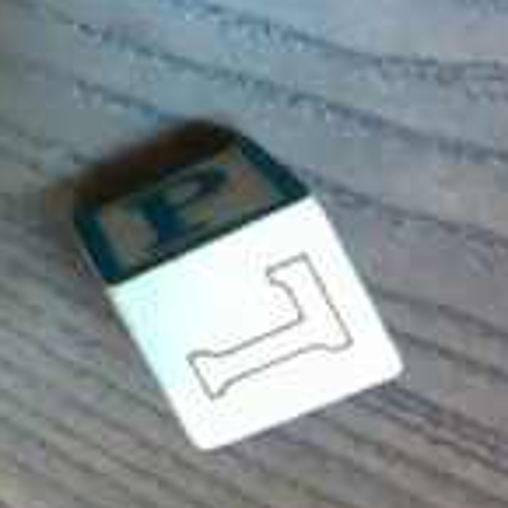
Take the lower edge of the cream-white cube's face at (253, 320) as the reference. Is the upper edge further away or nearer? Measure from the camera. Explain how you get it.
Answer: Normal (right, down, forward): (0.29, 0.37, -0.88)
Result: nearer
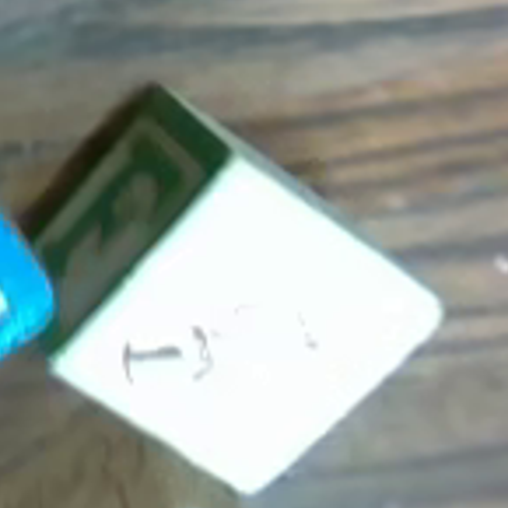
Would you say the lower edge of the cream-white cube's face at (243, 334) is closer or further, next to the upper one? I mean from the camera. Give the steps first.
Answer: Normal (right, down, forward): (0.34, 0.39, -0.86)
Result: further
